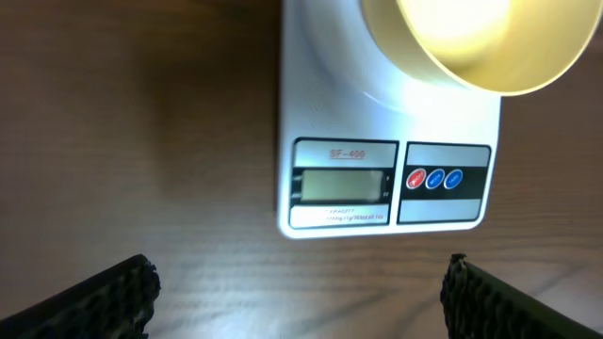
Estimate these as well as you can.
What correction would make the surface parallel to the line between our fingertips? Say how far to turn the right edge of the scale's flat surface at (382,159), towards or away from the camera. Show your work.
Normal (right, down, forward): (0.25, 0.20, -0.95)
Line between the fingertips: (1.00, 0.01, -0.01)
Result: Turn it 15 degrees towards the camera.
